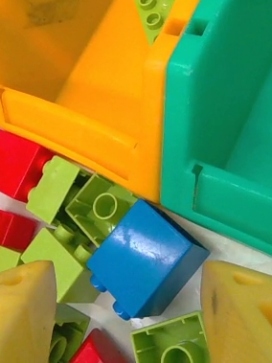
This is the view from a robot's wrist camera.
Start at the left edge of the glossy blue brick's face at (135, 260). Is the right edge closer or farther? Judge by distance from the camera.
Closer
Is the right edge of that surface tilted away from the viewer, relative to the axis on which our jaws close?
No
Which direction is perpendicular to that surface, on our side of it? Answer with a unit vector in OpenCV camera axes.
x=-0.37, y=-0.23, z=-0.90
